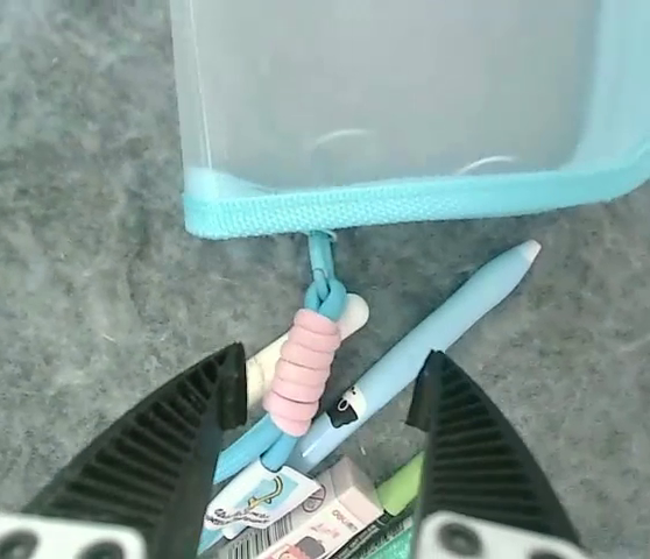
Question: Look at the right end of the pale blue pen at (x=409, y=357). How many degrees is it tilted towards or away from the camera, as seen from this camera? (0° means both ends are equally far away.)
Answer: towards by 2 degrees

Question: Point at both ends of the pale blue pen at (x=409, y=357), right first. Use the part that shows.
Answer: (x=534, y=240) and (x=291, y=468)

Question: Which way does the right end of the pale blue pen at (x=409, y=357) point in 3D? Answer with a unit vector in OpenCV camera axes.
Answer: [0.71, -0.70, -0.04]

